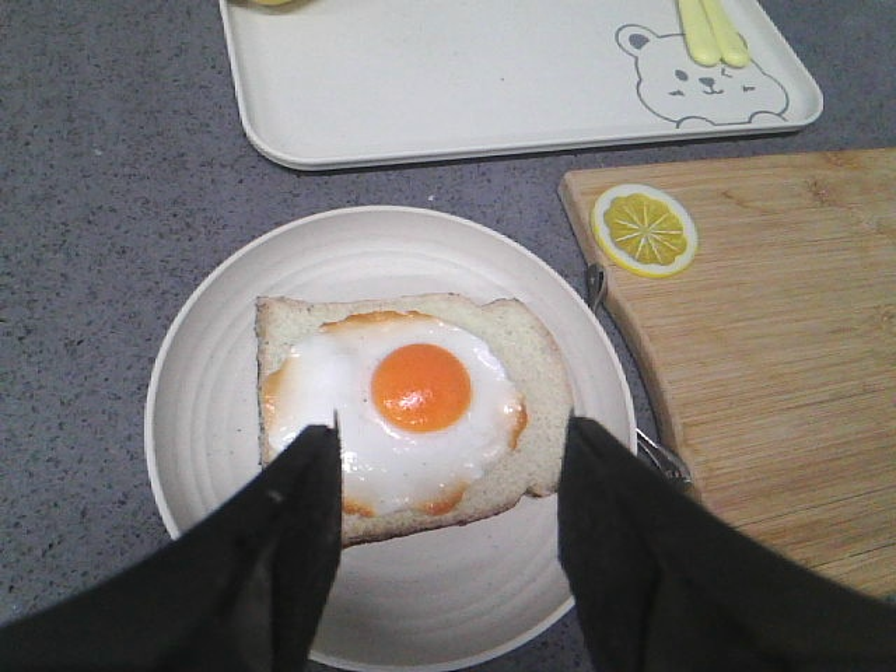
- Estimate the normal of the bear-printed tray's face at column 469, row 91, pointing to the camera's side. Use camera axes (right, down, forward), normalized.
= [0.18, -0.46, -0.87]
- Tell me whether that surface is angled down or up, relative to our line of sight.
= up
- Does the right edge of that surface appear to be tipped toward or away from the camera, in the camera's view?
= away from the camera
